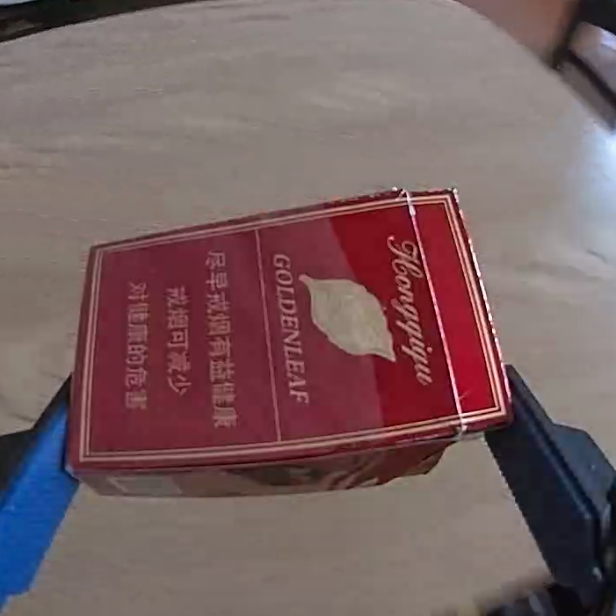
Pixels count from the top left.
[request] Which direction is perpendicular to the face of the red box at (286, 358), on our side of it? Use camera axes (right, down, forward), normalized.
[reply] x=-0.07, y=-0.47, z=-0.88
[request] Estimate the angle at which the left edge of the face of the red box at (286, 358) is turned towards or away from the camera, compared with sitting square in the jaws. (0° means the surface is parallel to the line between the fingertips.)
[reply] Away by 6 deg
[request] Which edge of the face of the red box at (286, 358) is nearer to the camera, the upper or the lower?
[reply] Lower
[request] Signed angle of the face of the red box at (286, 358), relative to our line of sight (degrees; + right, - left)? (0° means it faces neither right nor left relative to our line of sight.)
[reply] -6
